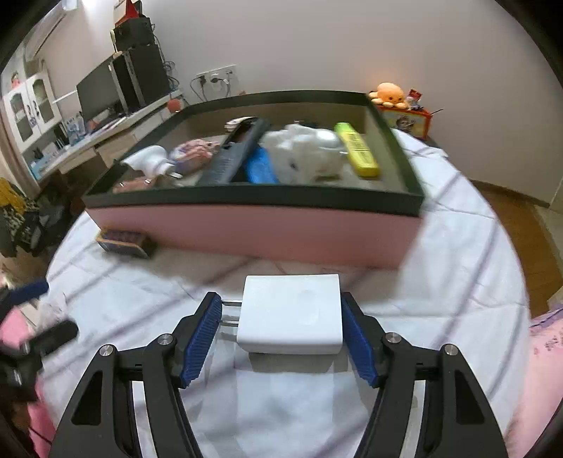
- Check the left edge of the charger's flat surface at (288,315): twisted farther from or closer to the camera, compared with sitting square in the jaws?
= farther
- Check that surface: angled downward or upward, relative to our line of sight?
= up
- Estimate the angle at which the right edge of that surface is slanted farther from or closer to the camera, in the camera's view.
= 6° closer
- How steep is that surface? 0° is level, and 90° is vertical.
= 1°
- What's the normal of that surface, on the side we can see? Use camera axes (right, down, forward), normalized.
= x=-0.13, y=-0.68, z=-0.72
